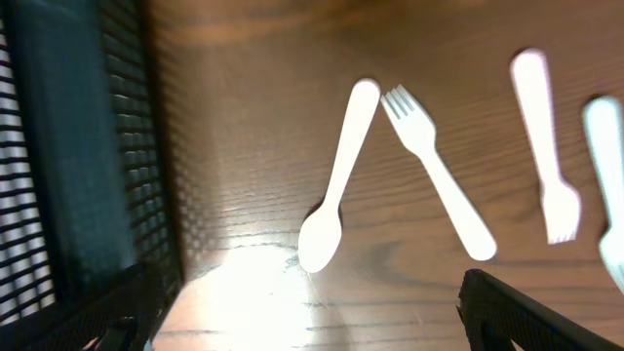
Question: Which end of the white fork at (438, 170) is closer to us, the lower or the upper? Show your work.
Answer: Ends: upper (392, 90); lower (487, 259)
Axis, lower to upper (right, down, forward): (-0.52, -0.85, -0.09)
Result: upper

